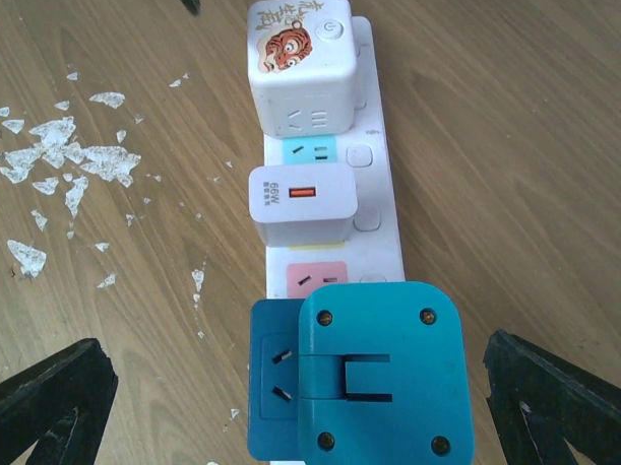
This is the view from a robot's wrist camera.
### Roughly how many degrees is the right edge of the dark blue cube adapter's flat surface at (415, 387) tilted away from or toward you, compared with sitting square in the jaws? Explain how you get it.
Normal (right, down, forward): [-0.05, -0.36, -0.93]
Line between the fingertips: [1.00, -0.01, 0.03]
Result: Toward by 4 degrees.

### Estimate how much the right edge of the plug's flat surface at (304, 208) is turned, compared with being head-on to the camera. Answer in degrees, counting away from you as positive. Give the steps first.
Normal (right, down, forward): [0.01, -0.28, -0.96]
Result: 0

